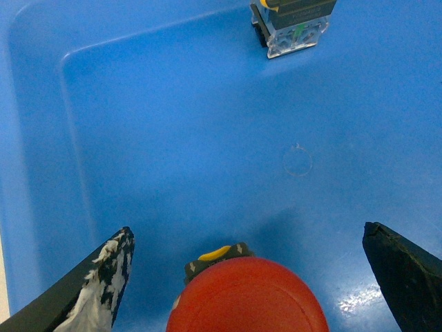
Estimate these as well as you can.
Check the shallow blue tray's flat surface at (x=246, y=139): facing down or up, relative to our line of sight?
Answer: up
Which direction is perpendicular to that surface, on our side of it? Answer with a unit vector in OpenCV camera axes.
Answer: [0.01, -0.28, -0.96]
